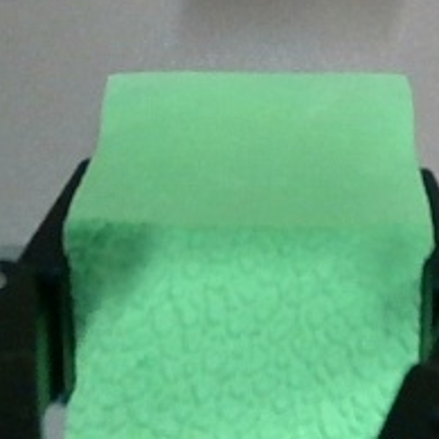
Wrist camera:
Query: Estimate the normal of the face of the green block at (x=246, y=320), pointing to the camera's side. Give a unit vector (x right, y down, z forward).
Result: (-0.12, 0.36, -0.93)
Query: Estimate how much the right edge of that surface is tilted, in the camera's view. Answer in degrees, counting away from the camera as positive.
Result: -5
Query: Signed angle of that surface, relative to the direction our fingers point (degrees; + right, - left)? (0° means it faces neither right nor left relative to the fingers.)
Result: -1
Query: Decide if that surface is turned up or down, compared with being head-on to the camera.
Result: Down.
